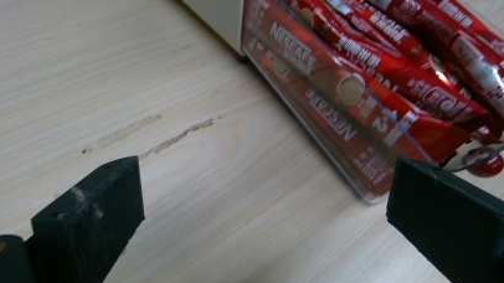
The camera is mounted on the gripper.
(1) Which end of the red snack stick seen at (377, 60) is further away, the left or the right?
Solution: left
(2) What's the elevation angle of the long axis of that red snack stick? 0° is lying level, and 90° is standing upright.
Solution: 0 degrees
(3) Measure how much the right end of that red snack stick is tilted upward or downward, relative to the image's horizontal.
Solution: down by 34 degrees
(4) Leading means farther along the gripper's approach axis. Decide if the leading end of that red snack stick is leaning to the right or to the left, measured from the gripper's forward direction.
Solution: left
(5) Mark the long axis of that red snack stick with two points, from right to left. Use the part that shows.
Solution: (478, 127) and (289, 1)
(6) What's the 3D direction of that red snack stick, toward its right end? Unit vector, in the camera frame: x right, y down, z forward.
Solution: (0.67, 0.66, -0.34)
